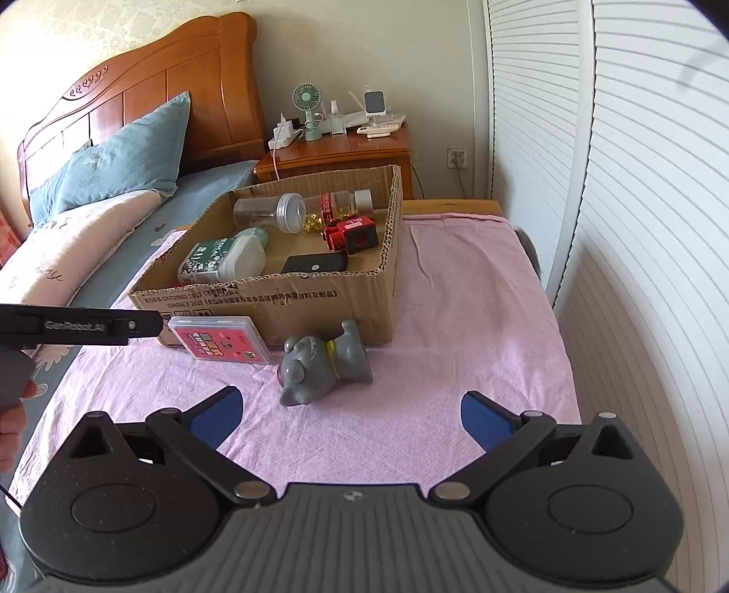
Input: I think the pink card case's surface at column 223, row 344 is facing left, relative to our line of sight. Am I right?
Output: Yes.
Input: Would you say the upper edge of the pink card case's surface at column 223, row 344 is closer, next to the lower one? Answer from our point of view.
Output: Yes.
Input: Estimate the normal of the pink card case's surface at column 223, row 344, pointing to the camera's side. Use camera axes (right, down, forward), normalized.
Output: x=-0.13, y=0.68, z=-0.72
